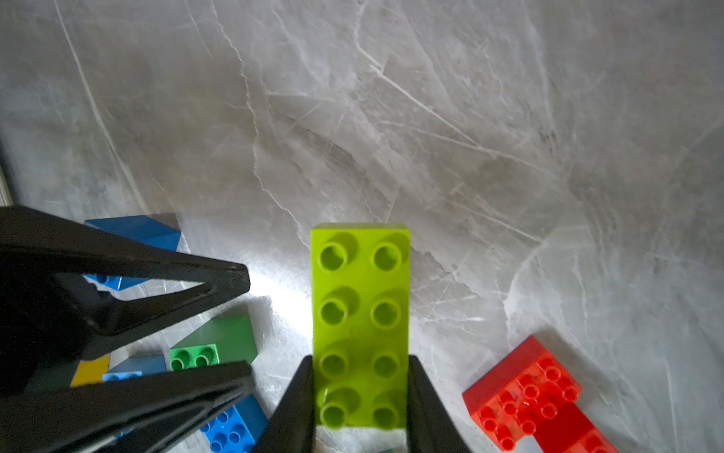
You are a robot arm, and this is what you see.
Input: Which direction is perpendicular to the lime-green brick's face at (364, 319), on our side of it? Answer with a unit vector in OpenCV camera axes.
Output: x=-0.03, y=0.06, z=-1.00
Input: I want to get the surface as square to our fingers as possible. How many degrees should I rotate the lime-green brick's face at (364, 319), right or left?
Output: Turn it right by 2°.
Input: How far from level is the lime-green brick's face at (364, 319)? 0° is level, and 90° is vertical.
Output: 4°.
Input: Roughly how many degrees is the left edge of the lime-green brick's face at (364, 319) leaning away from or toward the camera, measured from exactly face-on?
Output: Away by 1°.
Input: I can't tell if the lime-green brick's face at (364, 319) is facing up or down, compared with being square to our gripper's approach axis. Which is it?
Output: Up.
